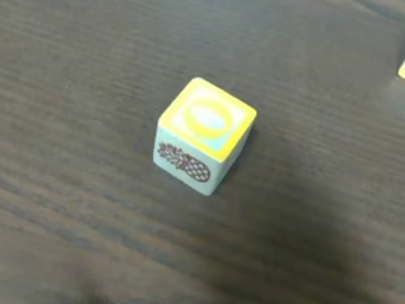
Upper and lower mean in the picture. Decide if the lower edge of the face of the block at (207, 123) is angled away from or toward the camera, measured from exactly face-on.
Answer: Toward
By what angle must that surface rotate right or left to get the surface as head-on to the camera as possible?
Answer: Turn it 11° left
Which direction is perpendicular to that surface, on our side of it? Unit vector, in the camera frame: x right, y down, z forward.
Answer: (0.15, -0.48, -0.86)
